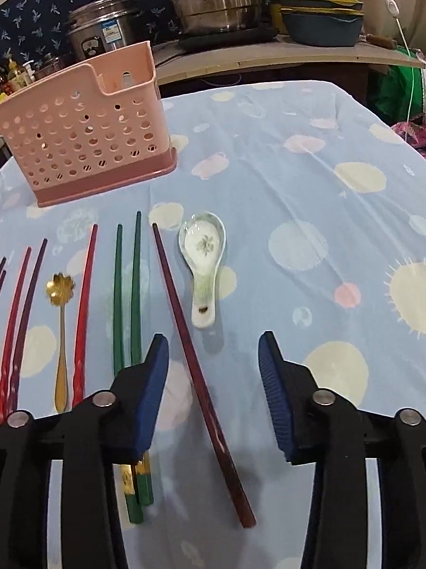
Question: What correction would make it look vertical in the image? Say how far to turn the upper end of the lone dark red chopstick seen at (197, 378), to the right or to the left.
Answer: Turn it right by 18 degrees.

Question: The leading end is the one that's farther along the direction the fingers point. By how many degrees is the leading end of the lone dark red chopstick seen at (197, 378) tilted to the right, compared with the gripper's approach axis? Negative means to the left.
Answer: -21

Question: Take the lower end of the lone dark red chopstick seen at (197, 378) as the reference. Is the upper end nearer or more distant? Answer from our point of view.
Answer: More distant.

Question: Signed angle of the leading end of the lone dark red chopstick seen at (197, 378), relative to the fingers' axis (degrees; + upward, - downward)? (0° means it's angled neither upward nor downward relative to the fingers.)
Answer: 35

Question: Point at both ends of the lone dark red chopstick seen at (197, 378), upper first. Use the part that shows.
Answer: (153, 222) and (251, 528)

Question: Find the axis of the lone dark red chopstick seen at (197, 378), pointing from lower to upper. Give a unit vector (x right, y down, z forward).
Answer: [-0.30, -0.76, 0.57]

